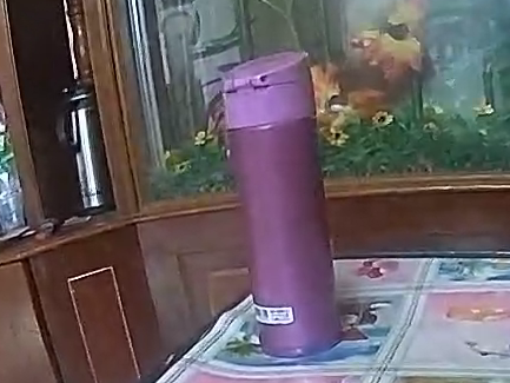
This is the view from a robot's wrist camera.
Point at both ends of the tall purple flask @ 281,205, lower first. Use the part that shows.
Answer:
302,357 and 263,55
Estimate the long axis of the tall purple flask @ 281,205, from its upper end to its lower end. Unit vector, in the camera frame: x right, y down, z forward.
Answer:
x=0.15, y=0.98, z=0.14
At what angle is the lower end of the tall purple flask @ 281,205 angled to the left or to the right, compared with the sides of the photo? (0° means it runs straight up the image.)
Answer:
right by 7°
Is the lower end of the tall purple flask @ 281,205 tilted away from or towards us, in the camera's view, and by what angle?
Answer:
away by 10°
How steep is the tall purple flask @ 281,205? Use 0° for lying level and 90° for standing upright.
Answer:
89°
